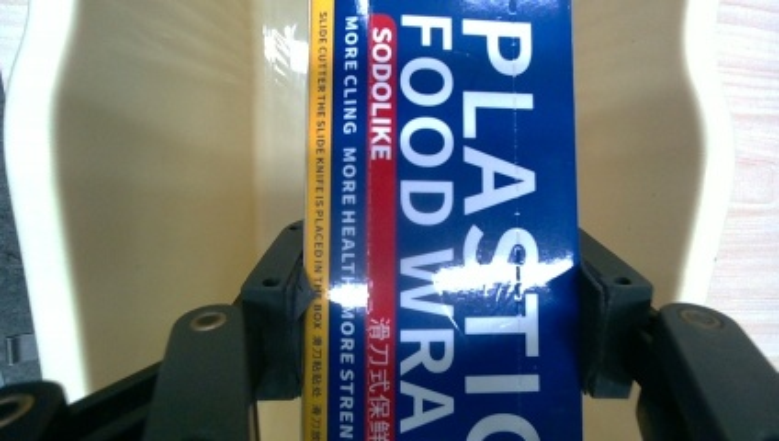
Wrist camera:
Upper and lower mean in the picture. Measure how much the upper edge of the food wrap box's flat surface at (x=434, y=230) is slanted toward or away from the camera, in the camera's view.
0°.
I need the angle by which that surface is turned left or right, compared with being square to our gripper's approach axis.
4° right.
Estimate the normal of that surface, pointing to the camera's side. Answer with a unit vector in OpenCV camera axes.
x=0.07, y=-0.03, z=-1.00
